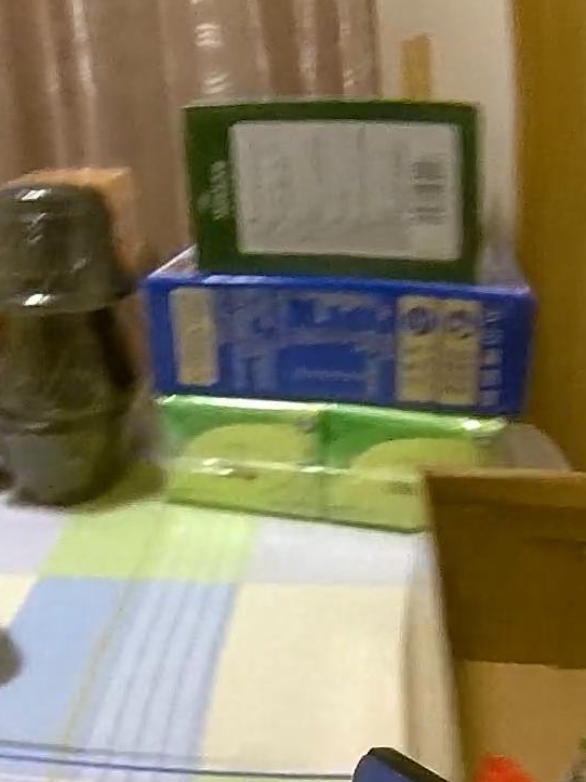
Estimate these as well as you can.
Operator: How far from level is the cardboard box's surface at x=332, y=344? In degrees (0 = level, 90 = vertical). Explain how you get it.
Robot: Normal (right, down, forward): (-0.16, 0.35, -0.92)
Up: (0.00, -0.93, -0.37)
Result: 89°
